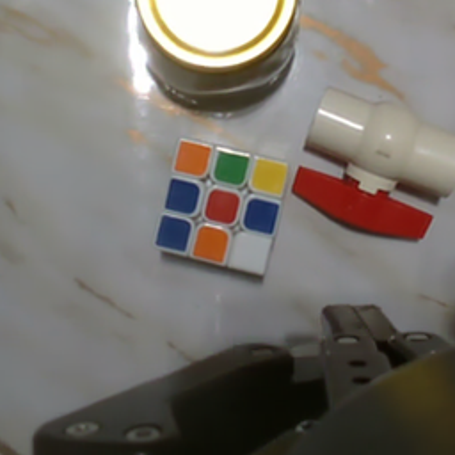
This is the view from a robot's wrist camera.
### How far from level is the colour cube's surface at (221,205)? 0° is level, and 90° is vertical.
2 deg

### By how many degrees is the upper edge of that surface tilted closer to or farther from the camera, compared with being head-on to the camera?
Closer by 4 deg

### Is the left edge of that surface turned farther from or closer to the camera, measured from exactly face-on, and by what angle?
Farther by 1 deg

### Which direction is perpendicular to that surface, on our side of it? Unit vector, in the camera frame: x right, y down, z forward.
[-0.01, 0.09, -1.00]

